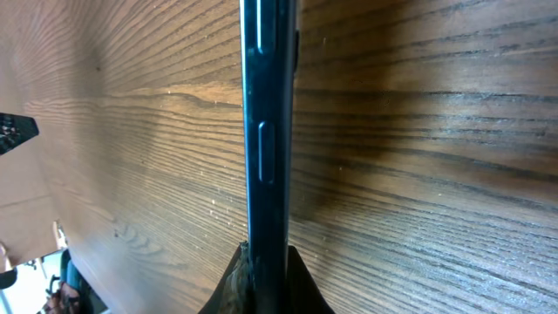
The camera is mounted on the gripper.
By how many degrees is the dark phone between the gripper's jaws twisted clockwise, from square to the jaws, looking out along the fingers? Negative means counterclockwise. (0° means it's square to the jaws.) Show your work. Ends: upper (267, 0); lower (269, 312)
Axis, lower to upper (right, down, forward): (0.00, -0.96, -0.29)
Fingers: (0.00, -0.42, 0.91)
Result: 0
